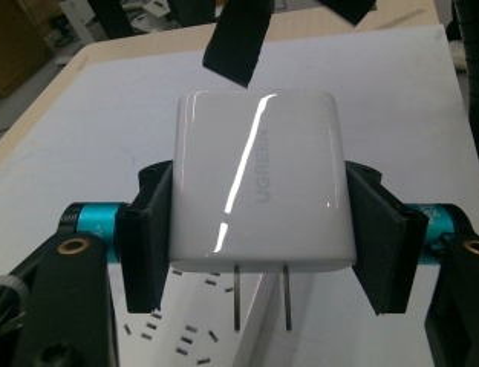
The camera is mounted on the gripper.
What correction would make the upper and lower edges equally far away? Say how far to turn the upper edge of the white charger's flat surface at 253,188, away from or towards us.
turn it 20 degrees towards us

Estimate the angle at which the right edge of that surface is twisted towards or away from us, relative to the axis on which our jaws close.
3 degrees towards us

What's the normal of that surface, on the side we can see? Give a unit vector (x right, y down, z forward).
(-0.01, -0.35, -0.93)

